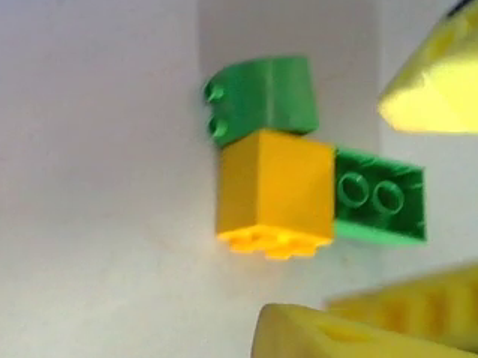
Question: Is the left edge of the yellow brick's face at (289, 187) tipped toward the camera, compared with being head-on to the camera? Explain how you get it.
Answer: Normal (right, down, forward): [0.50, -0.22, -0.84]
Result: yes

